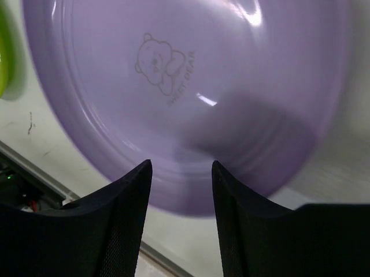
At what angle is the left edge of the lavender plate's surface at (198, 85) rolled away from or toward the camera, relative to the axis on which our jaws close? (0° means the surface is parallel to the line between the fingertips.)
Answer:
28 degrees away.
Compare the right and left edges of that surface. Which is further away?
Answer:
Left.
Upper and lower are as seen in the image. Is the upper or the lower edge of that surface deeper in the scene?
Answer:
Lower.
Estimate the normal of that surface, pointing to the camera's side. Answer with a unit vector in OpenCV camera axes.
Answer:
x=-0.50, y=0.39, z=-0.77
